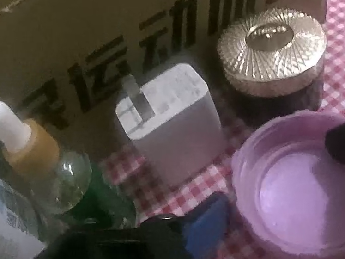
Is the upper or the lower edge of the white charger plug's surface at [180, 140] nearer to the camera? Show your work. Normal (right, down, forward): [0.43, 0.60, -0.67]
Result: Upper.
